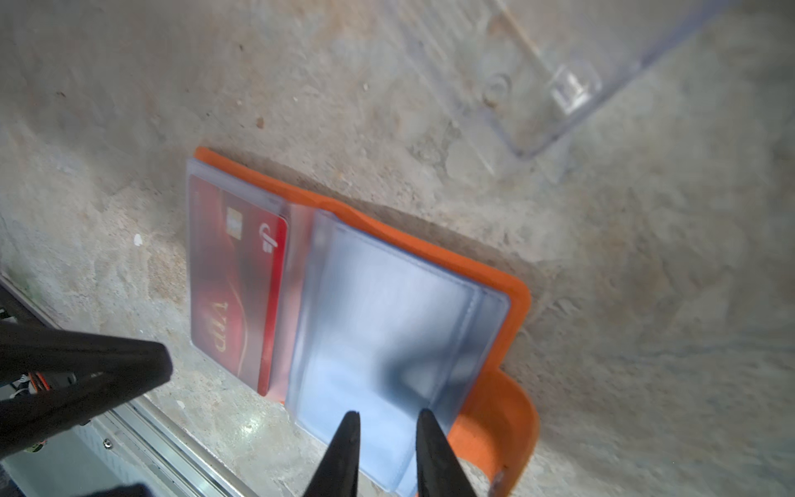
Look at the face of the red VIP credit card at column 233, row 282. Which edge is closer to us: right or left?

The right edge.

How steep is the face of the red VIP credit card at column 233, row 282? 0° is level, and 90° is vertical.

2 degrees.

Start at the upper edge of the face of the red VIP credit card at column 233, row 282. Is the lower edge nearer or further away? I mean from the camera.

Further away.

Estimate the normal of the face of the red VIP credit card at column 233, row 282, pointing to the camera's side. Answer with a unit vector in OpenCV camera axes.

x=-0.39, y=0.22, z=-0.90

